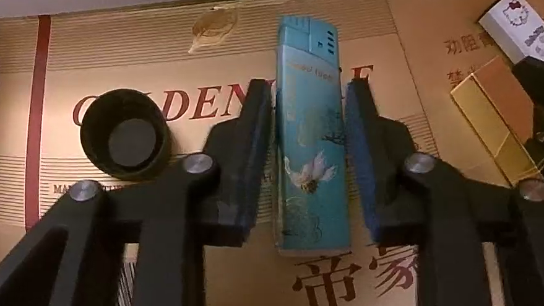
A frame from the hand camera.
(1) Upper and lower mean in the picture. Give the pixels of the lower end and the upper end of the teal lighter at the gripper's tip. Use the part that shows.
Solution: (312, 255) and (310, 14)
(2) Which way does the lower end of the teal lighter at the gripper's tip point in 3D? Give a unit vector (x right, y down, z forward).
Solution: (-0.04, 0.97, -0.23)
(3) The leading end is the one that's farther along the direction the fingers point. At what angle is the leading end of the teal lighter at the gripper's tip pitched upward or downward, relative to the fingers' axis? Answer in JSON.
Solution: {"direction": "up", "degrees": 37}
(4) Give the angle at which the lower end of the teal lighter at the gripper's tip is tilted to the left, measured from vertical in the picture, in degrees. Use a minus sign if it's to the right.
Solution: 0
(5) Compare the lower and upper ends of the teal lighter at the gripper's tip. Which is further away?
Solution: the upper end
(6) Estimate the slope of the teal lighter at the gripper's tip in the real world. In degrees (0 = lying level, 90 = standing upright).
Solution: 4°
